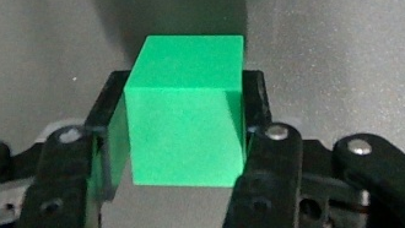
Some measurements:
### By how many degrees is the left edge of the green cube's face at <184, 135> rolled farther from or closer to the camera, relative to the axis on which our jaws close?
farther from the camera by 4°

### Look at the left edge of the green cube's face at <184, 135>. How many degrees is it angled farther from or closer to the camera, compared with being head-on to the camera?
farther from the camera by 9°

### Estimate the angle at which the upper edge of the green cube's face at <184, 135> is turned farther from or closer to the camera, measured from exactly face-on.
closer to the camera by 32°

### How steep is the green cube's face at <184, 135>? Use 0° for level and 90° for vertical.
6°

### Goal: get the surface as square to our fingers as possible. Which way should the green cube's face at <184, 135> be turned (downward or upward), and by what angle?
turn it upward by 4°

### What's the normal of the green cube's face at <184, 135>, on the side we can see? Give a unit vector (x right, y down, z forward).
(-0.10, 0.49, -0.87)

